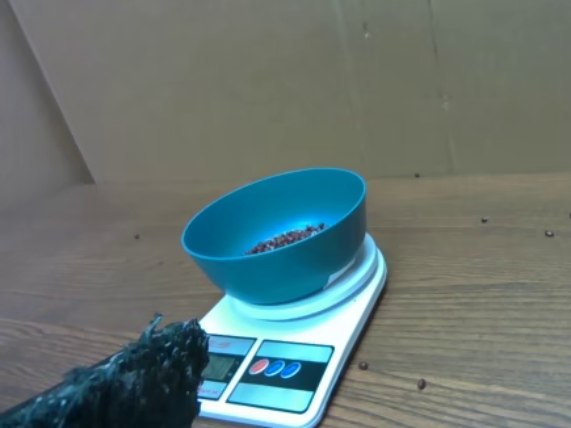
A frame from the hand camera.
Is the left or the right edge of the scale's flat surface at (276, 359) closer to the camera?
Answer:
right
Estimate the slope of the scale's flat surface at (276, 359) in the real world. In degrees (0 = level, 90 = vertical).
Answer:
6 degrees
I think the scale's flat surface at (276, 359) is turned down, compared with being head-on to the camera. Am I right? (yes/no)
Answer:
no
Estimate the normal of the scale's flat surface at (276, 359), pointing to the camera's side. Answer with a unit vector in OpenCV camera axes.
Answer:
x=-0.33, y=-0.81, z=-0.48
